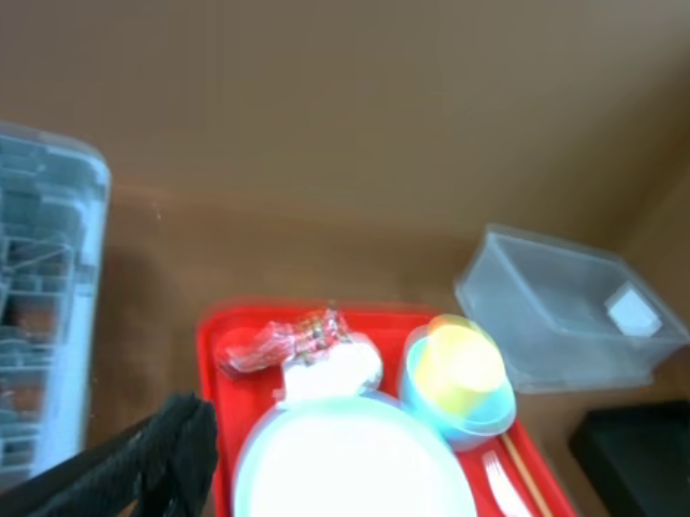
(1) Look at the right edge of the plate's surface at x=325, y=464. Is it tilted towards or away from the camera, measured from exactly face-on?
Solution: away from the camera
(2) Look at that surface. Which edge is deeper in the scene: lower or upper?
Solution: the upper edge
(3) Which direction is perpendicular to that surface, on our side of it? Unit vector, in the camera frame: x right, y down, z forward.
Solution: x=0.39, y=-0.69, z=-0.61
